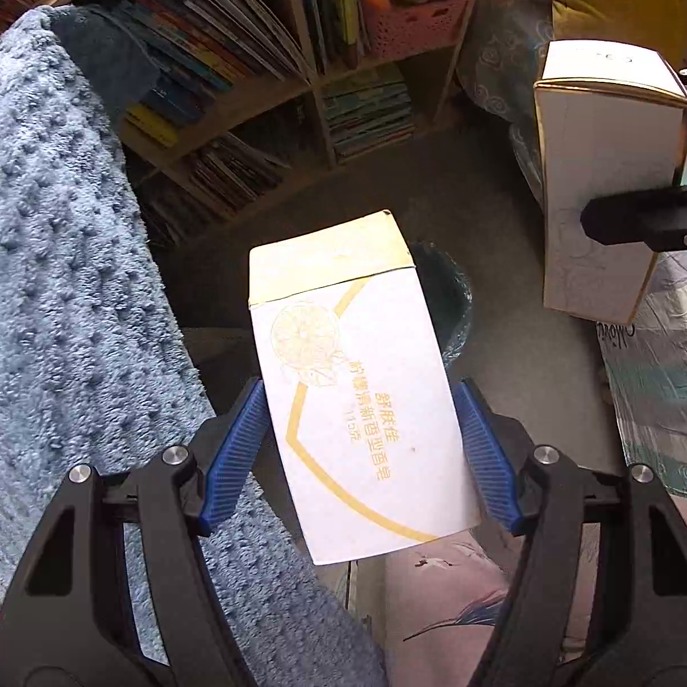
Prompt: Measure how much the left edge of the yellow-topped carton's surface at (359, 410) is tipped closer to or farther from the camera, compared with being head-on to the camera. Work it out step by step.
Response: Normal (right, down, forward): x=-0.09, y=-0.15, z=-0.99
Result: 2 degrees farther from the camera

